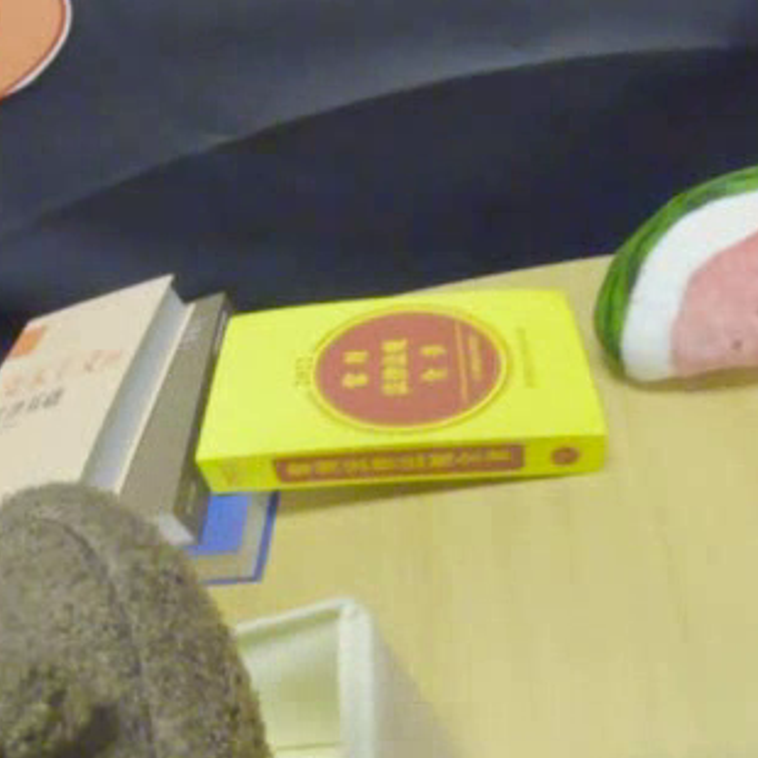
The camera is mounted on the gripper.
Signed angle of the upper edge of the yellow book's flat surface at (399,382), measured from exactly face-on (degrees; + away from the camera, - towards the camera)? 47
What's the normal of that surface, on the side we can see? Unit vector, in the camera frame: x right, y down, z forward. x=-0.12, y=-0.73, z=-0.67
